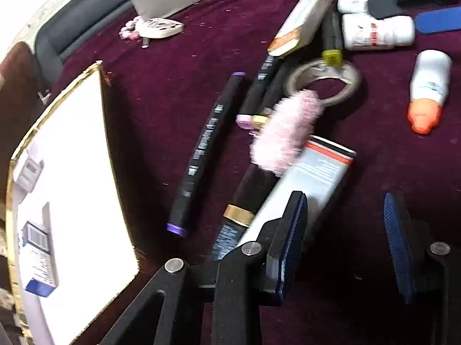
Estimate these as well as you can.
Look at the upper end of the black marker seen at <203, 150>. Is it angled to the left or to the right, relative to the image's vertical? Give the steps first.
Ends: upper <242, 71>; lower <173, 233>
Result: right
